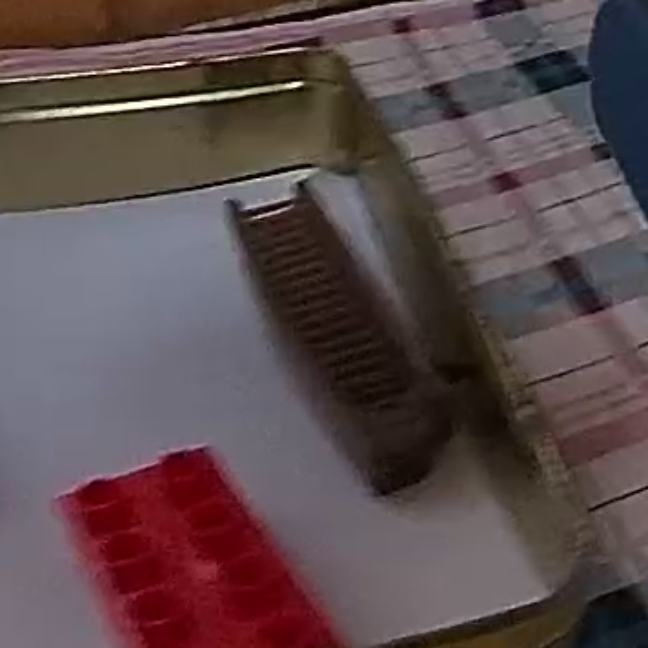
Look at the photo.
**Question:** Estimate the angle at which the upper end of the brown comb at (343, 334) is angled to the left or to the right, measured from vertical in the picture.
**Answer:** to the left by 30°

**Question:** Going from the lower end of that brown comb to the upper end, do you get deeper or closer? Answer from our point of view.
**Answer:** deeper

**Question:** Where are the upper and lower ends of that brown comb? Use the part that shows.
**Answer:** (261, 187) and (426, 477)

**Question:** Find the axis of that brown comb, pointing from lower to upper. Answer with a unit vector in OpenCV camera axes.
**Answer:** [-0.32, -0.61, 0.73]

